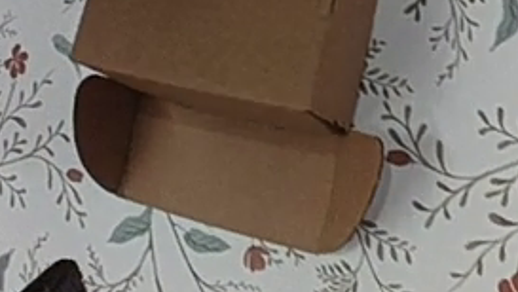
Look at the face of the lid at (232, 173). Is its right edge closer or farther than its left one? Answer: closer
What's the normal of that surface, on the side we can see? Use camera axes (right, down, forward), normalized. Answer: [-0.36, -0.07, -0.93]
